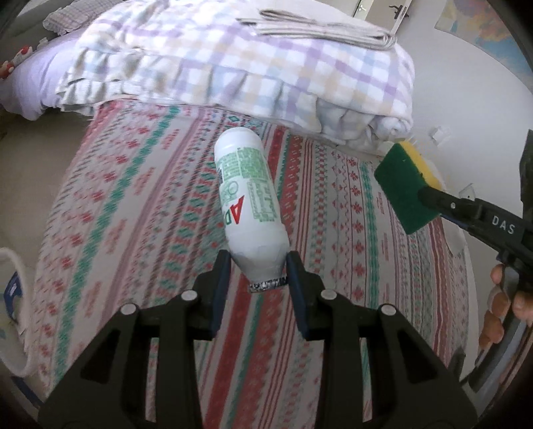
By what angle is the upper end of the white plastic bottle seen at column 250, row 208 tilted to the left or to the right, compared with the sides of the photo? left by 11 degrees
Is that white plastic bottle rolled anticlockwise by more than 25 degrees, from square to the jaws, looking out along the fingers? no
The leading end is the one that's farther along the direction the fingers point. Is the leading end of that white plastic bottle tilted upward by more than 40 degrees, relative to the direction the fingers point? yes
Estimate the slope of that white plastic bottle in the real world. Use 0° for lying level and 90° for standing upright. 4 degrees
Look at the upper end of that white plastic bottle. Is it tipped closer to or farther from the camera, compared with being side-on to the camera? farther
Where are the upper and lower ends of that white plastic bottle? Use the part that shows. column 235, row 127 and column 266, row 290
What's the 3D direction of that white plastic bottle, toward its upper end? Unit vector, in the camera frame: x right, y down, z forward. [-0.21, -0.92, 0.34]
